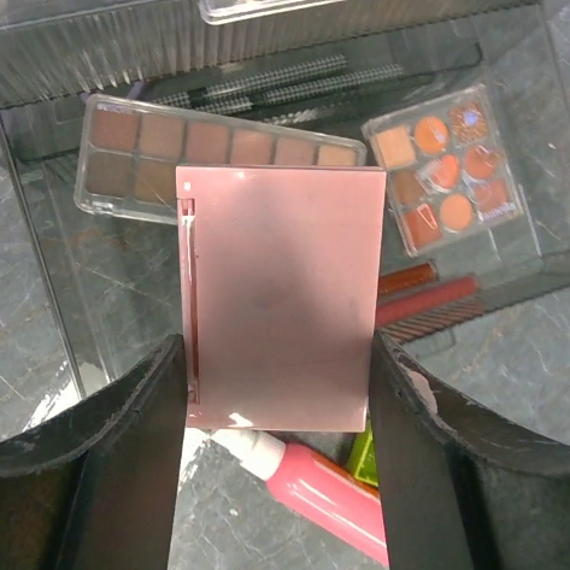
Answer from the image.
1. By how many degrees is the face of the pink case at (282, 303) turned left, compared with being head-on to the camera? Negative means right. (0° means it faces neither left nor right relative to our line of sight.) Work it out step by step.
Normal (right, down, forward): x=0.01, y=0.30, z=-0.96
Result: 0
